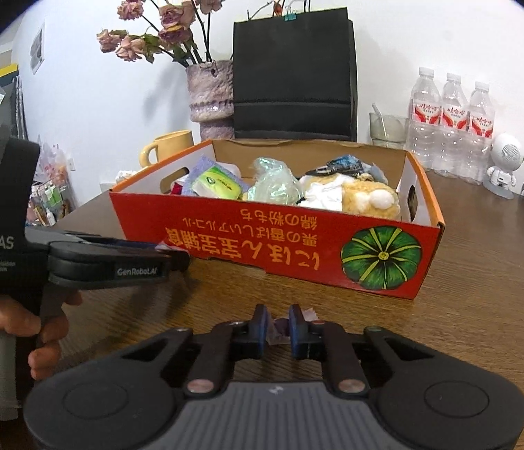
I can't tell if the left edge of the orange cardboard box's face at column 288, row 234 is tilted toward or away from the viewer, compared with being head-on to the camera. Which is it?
away
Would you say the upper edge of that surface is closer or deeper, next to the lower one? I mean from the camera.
closer
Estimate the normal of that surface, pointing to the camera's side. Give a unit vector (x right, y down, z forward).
[-0.39, 0.53, -0.75]
